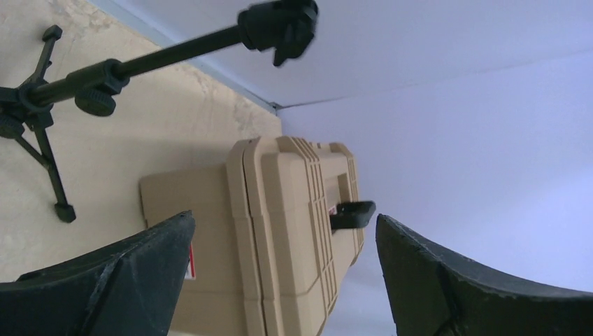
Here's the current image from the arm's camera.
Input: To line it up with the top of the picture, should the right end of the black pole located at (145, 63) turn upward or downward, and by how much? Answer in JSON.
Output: {"turn": "down", "degrees": 16}
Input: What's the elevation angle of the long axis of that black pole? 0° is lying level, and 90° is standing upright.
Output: 86 degrees.
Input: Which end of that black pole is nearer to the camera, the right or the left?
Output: Right.
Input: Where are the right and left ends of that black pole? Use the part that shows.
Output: (241, 34) and (27, 97)
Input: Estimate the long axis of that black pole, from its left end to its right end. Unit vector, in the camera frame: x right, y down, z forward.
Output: x=0.95, y=-0.14, z=-0.29
